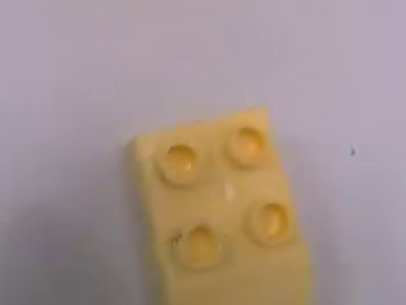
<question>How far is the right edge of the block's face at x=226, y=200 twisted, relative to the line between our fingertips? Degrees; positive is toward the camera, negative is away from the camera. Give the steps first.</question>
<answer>Normal (right, down, forward): [0.27, -0.10, -0.96]
Line between the fingertips: [1.00, -0.01, 0.04]
Result: -14</answer>
